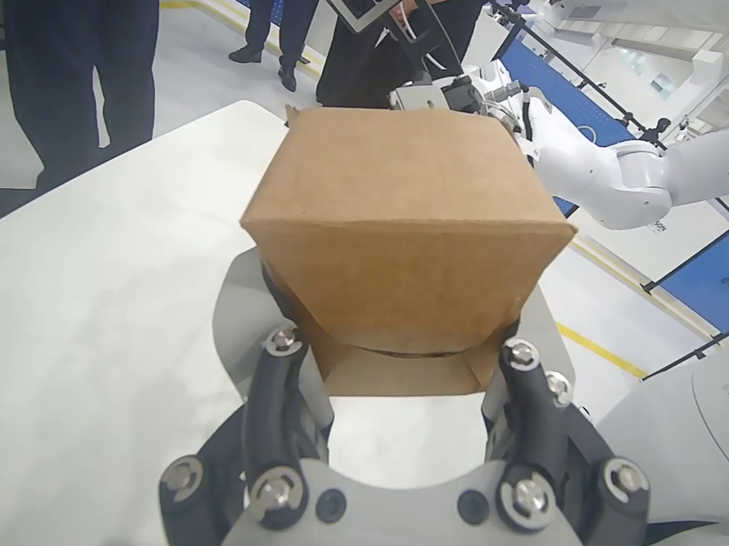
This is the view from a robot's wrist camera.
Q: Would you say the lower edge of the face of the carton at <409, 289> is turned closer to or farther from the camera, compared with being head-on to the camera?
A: farther
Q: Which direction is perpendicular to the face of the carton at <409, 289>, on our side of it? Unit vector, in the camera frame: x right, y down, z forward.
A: x=-0.05, y=0.73, z=-0.68
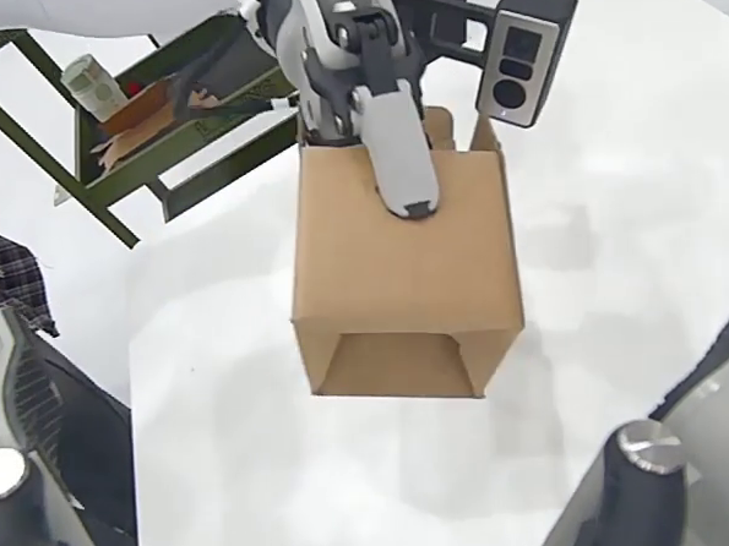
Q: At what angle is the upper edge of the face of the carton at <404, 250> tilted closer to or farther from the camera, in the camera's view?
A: farther by 28°
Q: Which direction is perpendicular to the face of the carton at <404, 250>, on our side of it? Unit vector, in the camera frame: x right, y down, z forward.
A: x=0.03, y=-0.43, z=-0.90
